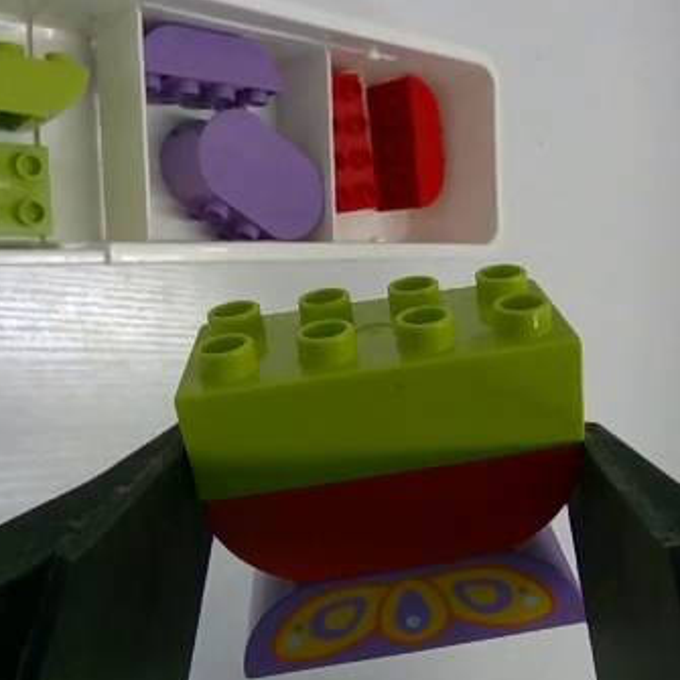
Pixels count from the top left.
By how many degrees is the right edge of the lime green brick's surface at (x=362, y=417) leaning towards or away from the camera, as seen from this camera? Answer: away by 3 degrees
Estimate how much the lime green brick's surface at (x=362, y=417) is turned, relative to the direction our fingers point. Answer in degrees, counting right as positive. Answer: 7
